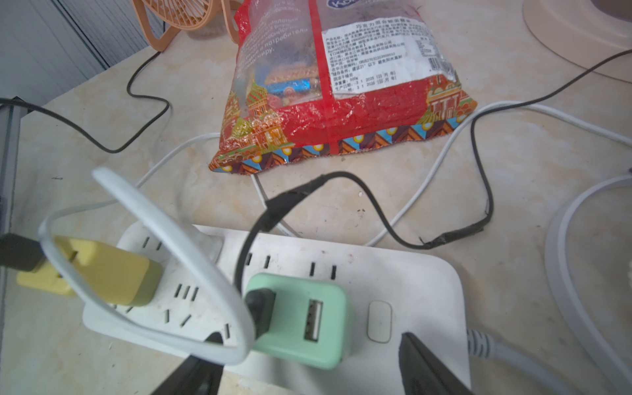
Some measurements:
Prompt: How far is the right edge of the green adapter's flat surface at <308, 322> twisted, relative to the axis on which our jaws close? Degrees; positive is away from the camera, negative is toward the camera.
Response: -10

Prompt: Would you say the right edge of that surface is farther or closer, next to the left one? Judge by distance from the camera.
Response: Closer.

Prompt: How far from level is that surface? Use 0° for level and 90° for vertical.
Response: 1°.

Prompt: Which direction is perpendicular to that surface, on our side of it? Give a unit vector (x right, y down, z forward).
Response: x=-0.16, y=-0.46, z=-0.87

